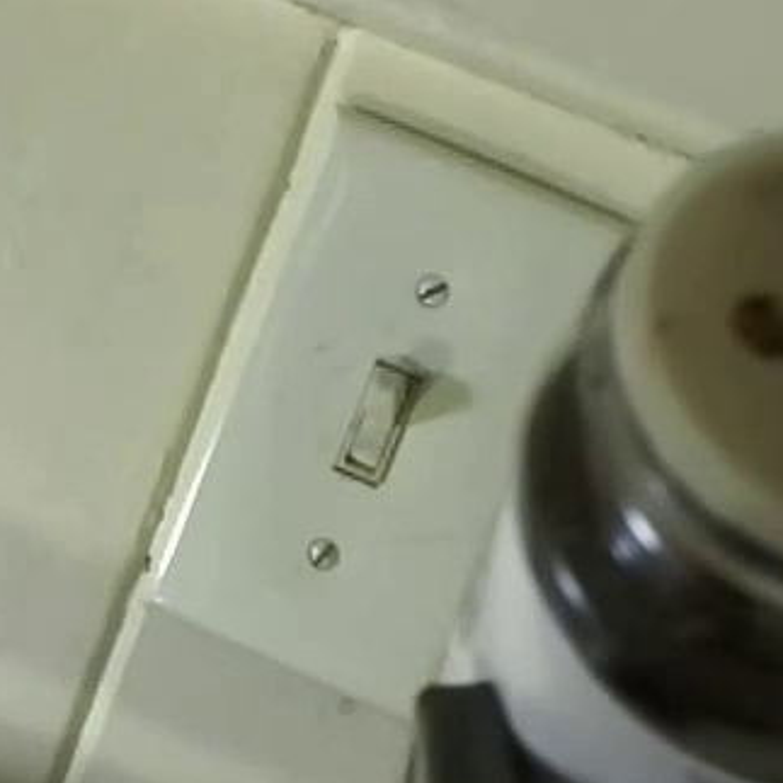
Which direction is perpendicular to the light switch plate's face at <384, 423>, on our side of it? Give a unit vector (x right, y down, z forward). x=-0.13, y=0.03, z=-0.99
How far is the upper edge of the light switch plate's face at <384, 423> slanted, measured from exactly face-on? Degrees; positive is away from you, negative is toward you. -3
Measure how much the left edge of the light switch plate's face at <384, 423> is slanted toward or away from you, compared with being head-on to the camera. Away from me by 8°
